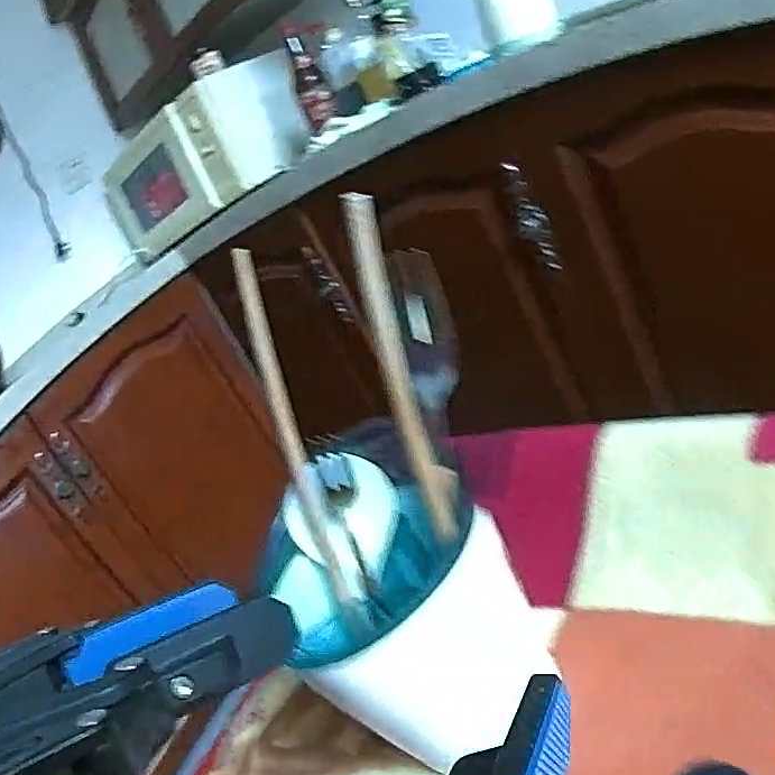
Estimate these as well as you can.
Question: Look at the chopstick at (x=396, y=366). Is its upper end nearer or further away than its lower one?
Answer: Nearer

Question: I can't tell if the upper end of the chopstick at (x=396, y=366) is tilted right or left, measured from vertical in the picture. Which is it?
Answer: Left

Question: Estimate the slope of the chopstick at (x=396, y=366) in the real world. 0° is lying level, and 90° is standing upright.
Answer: 75 deg

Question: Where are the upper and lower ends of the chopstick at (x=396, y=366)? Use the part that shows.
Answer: (x=353, y=190) and (x=449, y=541)

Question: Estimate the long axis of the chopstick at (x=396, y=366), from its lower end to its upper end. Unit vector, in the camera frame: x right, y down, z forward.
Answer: x=-0.27, y=-0.88, z=-0.39

